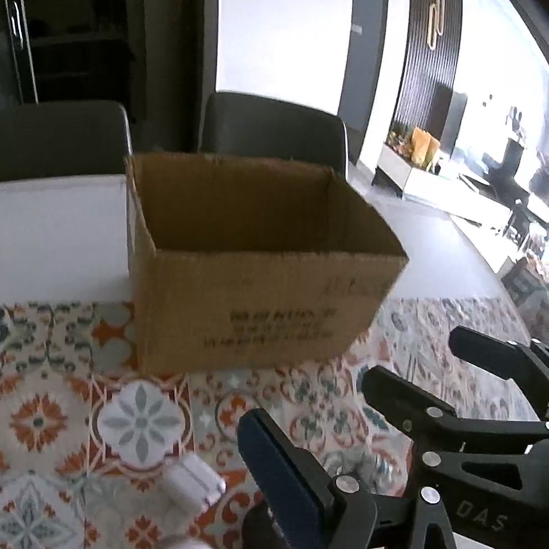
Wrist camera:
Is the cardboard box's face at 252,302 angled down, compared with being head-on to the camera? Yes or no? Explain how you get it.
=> Normal (right, down, forward): [0.32, 0.70, -0.64]
Result: Yes.
